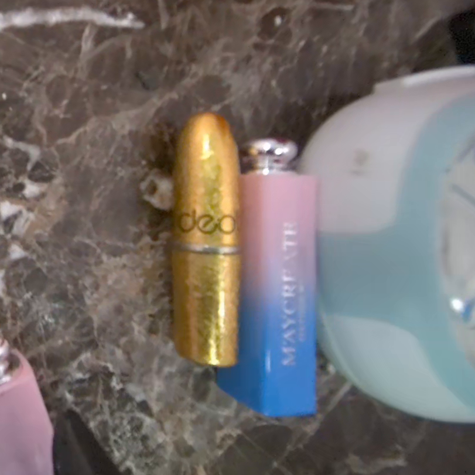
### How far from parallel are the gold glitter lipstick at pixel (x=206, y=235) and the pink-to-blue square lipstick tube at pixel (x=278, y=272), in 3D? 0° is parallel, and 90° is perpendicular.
4 degrees

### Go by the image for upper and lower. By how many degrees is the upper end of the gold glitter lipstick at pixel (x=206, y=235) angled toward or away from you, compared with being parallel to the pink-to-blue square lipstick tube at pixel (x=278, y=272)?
3 degrees away

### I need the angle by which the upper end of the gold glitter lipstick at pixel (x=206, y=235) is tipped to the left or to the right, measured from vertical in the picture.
3 degrees right

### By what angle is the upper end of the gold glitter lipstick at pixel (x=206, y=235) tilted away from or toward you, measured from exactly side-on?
4 degrees toward

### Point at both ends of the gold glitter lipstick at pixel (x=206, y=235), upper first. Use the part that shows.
(x=213, y=112) and (x=199, y=362)

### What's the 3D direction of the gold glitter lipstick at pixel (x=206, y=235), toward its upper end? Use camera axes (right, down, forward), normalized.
x=0.08, y=-0.99, z=-0.06

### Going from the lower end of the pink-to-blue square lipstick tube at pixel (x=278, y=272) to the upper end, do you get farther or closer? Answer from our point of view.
closer

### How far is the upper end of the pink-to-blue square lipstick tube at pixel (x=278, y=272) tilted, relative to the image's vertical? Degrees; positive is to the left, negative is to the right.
1

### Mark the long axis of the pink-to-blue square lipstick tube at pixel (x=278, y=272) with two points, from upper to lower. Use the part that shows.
(x=276, y=138) and (x=280, y=419)

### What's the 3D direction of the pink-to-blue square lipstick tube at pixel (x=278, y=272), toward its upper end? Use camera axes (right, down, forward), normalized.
x=0.02, y=-0.99, z=-0.10

